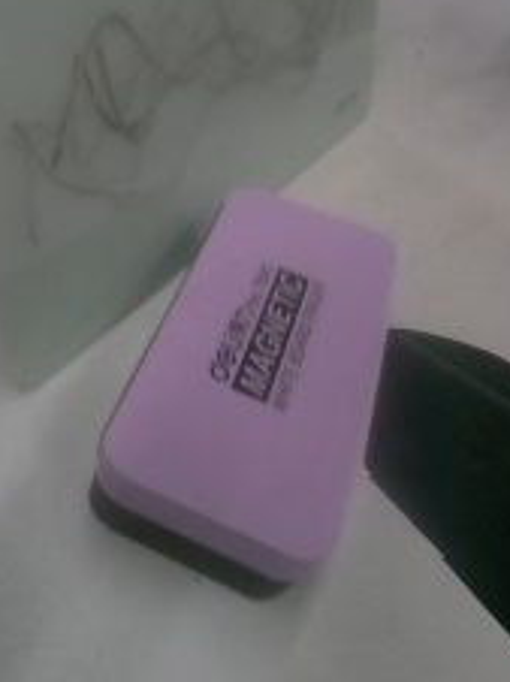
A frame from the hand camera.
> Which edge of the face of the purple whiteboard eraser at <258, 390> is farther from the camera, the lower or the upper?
the upper edge
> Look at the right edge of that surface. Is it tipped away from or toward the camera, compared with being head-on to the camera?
away from the camera
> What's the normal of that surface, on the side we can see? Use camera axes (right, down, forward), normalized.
x=0.33, y=-0.61, z=-0.72
